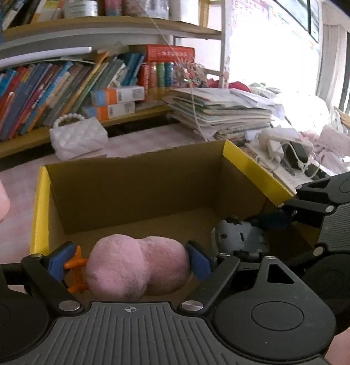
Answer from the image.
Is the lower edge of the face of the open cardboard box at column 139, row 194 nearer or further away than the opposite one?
Further away.

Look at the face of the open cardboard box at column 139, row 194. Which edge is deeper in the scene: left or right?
Right.

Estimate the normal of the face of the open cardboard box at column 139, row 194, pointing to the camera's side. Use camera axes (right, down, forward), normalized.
(0.37, 0.57, -0.73)

